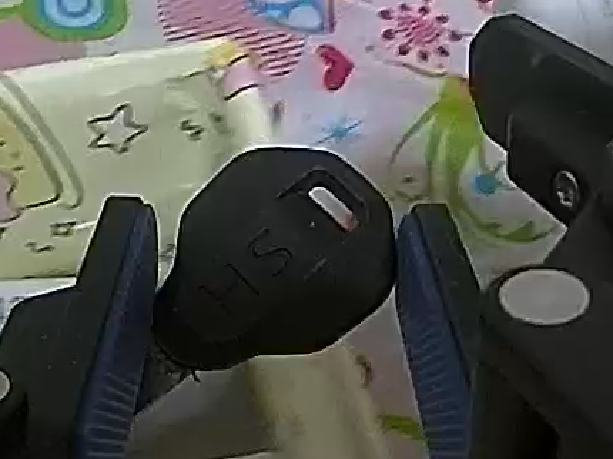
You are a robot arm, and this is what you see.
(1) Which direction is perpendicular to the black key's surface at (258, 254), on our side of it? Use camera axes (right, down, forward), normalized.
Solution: [-0.20, -0.41, -0.89]
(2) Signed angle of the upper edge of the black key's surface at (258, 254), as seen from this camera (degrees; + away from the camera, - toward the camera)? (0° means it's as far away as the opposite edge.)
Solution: 24
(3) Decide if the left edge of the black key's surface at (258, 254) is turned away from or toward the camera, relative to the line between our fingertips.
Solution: Away
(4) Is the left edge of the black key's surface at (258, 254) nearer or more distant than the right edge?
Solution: More distant
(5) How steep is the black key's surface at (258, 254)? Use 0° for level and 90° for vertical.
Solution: 15 deg
